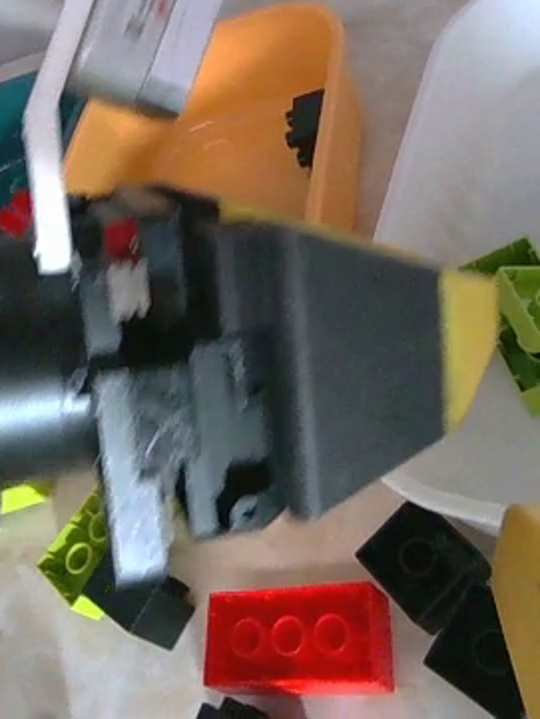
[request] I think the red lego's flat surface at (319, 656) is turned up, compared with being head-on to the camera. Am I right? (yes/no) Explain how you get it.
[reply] Normal (right, down, forward): [-0.46, -0.46, -0.76]
Result: Yes
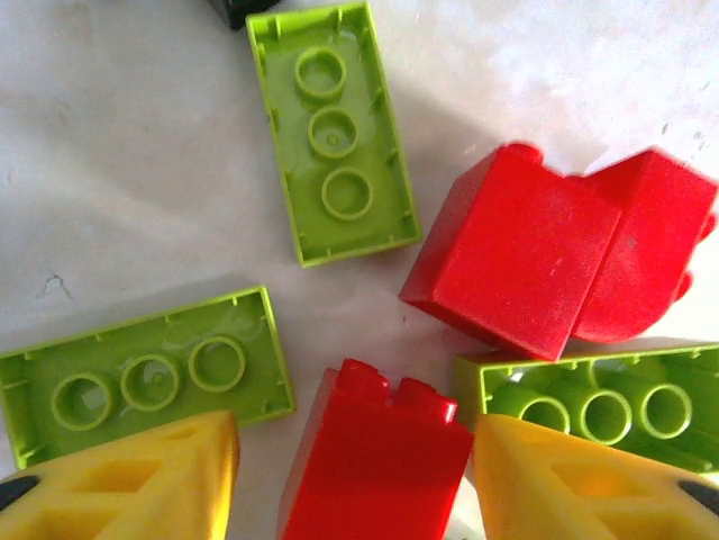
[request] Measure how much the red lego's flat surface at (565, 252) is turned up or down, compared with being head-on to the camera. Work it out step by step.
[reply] Normal (right, down, forward): [0.12, -0.06, -0.99]
Result: Up by 6 degrees
